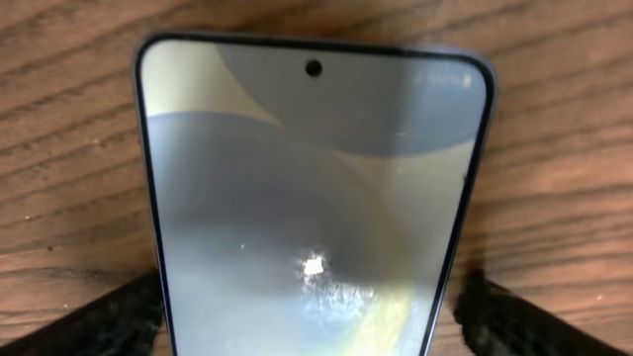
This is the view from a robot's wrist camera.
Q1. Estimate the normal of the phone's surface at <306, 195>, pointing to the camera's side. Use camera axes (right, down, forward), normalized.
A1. (-0.01, 0.40, -0.92)

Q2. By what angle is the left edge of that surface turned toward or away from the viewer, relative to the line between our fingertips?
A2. 1° away

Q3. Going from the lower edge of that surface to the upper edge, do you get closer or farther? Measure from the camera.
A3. Closer

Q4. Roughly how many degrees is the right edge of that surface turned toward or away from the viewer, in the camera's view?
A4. 3° toward

